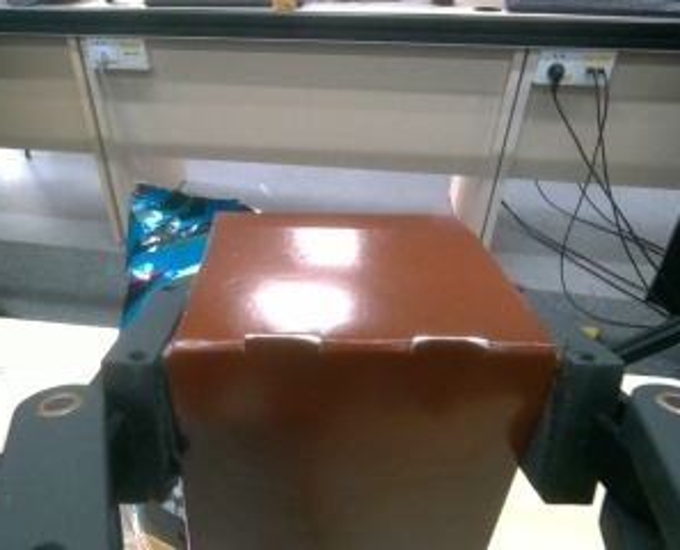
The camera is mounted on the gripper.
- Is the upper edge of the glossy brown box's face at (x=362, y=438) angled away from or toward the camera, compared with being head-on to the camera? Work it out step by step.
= Normal (right, down, forward): x=0.10, y=0.46, z=-0.88
Result: toward the camera
